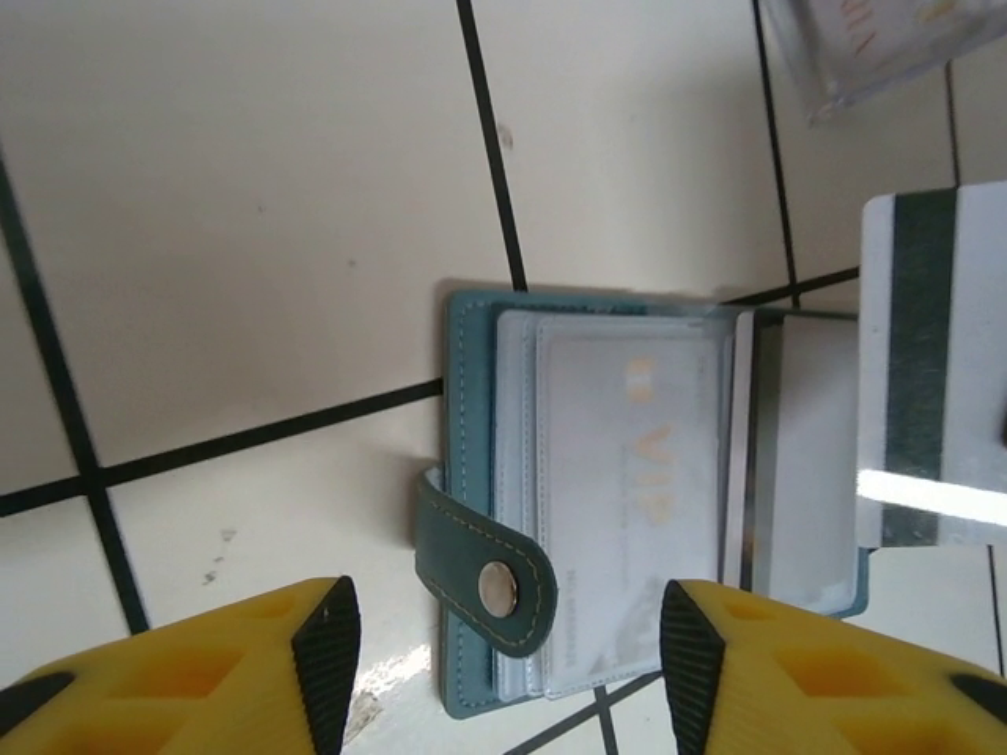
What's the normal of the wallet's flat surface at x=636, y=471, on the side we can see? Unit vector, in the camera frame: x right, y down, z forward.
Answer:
[0.44, 0.01, -0.90]
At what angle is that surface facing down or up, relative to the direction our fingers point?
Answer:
Up by 25°
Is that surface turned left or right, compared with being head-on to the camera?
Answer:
Right
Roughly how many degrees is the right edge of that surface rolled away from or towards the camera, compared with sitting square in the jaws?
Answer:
Away by 26°
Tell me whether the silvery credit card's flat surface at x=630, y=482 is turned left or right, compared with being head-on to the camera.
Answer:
Right
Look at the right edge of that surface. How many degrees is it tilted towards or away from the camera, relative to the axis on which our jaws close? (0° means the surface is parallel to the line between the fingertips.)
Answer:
Away by 26°
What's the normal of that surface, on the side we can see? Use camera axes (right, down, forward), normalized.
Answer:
[0.43, 0.02, -0.90]
